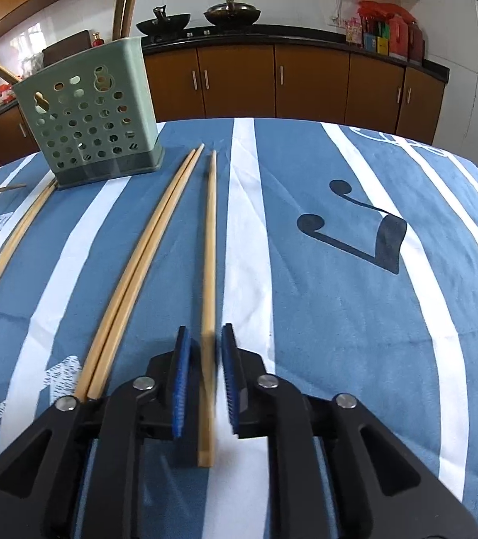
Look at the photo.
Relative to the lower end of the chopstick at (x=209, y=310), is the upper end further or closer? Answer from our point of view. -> Further.
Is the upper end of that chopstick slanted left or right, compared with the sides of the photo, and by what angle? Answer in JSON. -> {"direction": "right", "degrees": 1}
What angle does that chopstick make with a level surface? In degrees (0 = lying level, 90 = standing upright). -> 1 degree.
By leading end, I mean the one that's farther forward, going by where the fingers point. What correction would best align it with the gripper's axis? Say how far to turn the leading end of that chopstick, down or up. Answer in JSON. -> {"turn": "down", "degrees": 38}
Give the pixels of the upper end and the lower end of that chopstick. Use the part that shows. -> (x=212, y=151) and (x=204, y=467)
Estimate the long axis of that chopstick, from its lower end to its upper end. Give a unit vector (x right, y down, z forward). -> x=-0.05, y=-0.79, z=0.61
